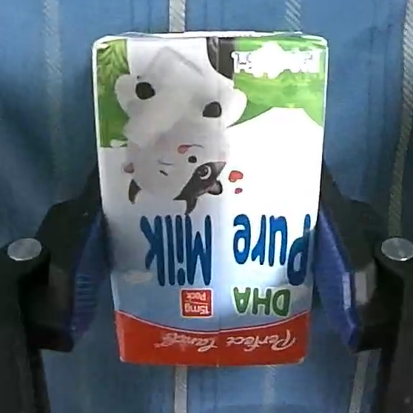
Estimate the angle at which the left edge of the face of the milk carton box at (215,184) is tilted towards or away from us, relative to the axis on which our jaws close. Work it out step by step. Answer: Normal (right, down, forward): [-0.04, 0.38, -0.92]
Line between the fingertips: [1.00, 0.00, 0.02]
Result: 3 degrees away
